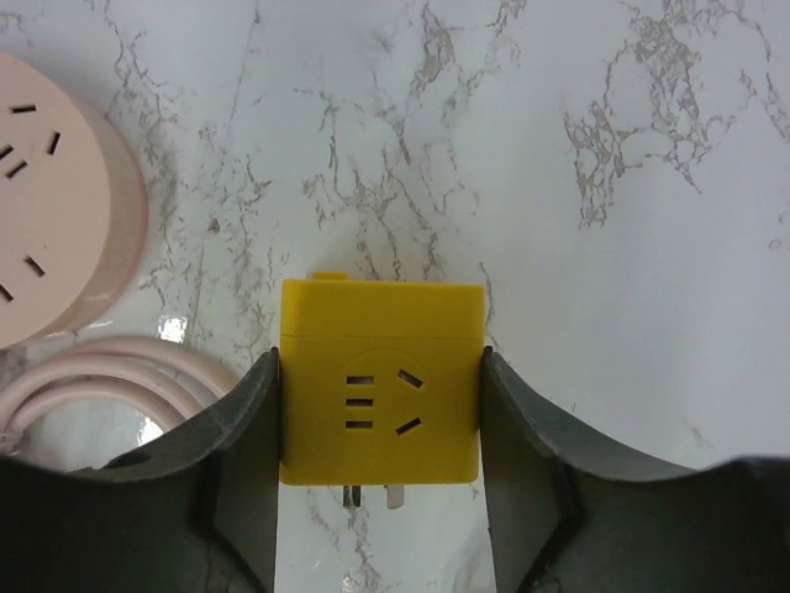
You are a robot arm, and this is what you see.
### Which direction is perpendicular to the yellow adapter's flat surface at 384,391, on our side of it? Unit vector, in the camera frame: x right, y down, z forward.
x=0.12, y=-0.01, z=-0.99

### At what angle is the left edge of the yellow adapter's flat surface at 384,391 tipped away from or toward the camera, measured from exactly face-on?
toward by 6°

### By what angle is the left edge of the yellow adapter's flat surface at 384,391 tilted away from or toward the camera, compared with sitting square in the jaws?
toward by 6°

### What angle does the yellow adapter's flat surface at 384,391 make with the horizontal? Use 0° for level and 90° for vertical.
2°

